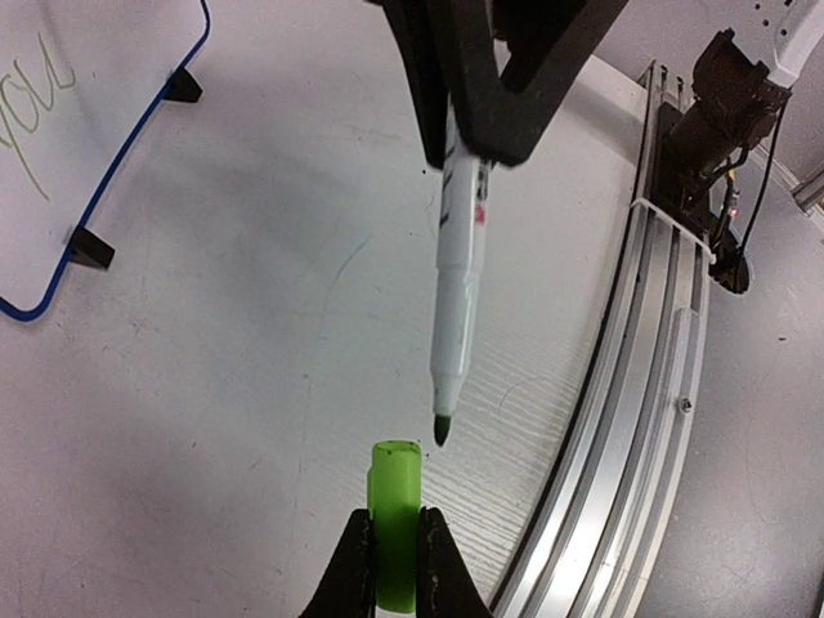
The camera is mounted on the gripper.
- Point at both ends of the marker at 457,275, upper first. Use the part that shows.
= 469,106 and 441,445
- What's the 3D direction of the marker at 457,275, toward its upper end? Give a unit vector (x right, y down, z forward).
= x=0.09, y=-0.99, z=0.04
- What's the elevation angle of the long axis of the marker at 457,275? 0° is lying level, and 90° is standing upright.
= 23°.
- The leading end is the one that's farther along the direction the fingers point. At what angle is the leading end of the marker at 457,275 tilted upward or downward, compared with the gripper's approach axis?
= 61° up.
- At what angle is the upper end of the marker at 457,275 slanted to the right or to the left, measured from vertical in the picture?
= 5° right.
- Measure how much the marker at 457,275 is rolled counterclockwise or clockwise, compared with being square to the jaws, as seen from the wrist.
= 6° CW.
